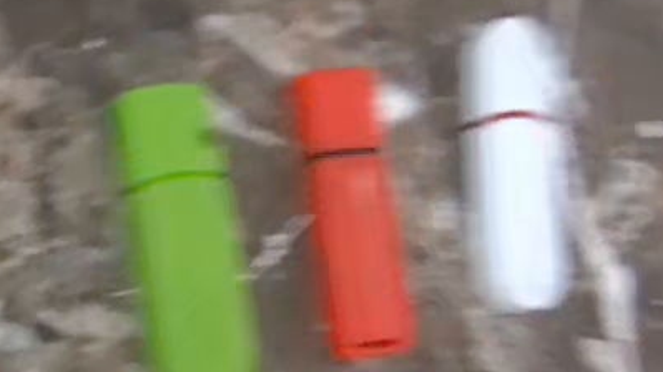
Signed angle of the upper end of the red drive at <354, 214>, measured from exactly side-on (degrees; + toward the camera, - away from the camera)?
-9

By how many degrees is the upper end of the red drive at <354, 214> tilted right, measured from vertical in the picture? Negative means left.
-8

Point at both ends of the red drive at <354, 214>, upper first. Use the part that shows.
<332, 67> and <375, 359>

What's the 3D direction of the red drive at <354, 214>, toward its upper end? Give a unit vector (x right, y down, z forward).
(-0.17, -0.97, 0.18)

